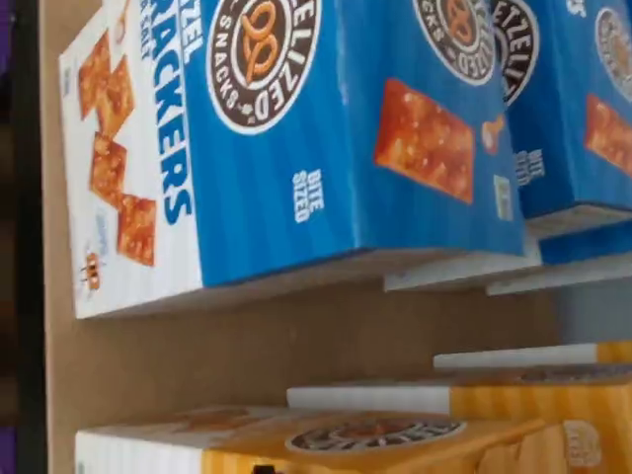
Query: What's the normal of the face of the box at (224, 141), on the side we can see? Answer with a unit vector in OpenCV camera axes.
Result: [-0.76, -0.03, -0.65]
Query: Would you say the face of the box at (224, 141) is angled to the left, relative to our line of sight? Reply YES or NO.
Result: YES
